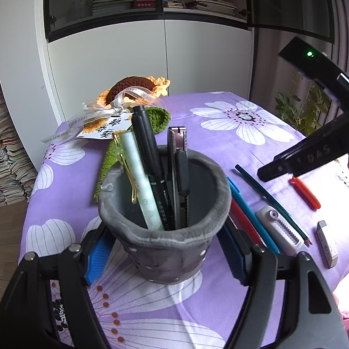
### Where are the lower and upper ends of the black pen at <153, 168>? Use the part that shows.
<171, 230> and <137, 105>

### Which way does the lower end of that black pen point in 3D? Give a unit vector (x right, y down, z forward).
(0.22, 0.92, 0.32)

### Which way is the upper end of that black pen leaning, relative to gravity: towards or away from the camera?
away

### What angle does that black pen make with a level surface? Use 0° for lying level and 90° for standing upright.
63 deg

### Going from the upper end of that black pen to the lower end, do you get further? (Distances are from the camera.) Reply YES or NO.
YES

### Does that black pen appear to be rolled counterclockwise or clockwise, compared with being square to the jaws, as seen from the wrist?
counterclockwise

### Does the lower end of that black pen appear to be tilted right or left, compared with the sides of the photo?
right

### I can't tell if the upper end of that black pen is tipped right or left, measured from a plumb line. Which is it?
left

